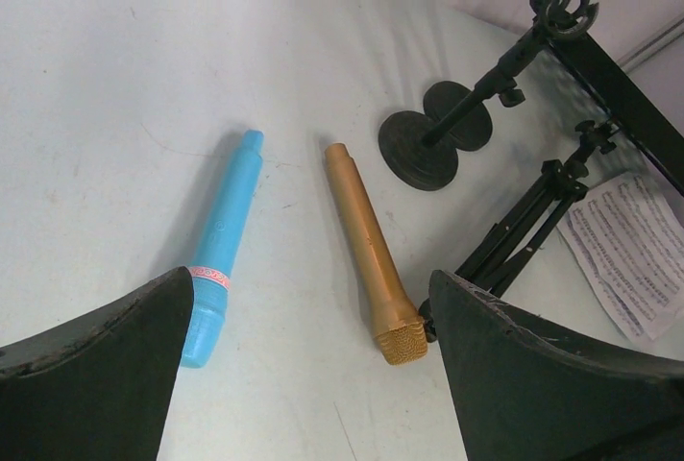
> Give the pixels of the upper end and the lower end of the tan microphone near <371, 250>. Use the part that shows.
<334, 144> and <409, 361>
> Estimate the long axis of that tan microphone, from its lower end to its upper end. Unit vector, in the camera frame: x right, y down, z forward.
x=-0.28, y=-0.87, z=0.40
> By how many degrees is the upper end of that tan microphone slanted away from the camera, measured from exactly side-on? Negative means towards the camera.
21
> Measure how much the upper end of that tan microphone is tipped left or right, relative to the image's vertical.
19° left
